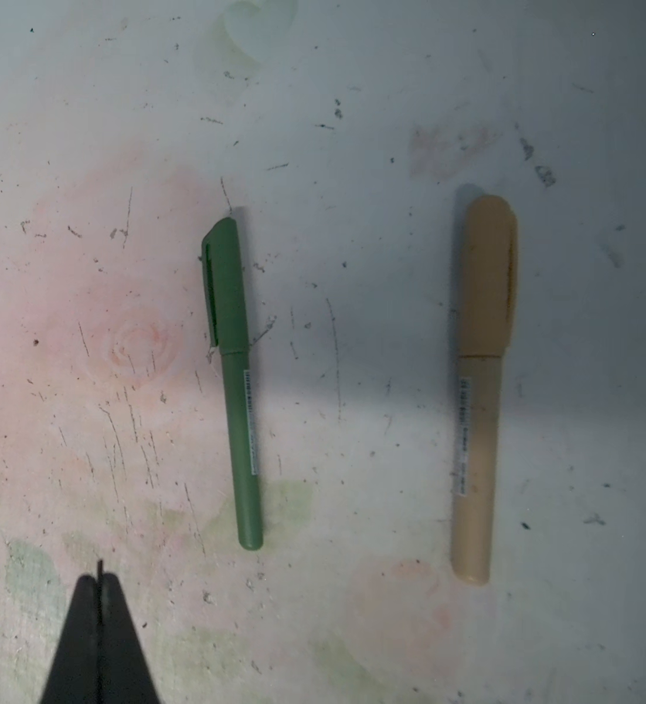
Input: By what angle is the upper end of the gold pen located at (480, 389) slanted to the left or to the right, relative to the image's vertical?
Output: right by 4°
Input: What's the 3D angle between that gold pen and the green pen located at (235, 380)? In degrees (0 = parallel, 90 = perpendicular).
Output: 11°
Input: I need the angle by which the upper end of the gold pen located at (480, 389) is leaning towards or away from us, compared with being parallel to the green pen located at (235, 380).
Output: away by 4°
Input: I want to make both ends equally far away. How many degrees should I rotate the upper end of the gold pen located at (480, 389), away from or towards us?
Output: turn it towards us by 4°
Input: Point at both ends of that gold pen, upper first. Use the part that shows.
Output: (493, 194) and (467, 581)
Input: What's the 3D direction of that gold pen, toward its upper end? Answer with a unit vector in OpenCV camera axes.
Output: [0.06, -0.99, 0.11]
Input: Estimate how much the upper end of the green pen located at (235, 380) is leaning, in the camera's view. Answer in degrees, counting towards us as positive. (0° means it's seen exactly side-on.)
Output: -3
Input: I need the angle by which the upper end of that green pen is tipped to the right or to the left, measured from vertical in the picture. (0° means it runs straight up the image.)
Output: left by 6°
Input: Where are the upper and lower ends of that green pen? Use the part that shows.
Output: (217, 219) and (253, 550)
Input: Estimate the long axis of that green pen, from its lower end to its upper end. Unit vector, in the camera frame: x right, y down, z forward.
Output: [-0.13, -0.99, 0.09]
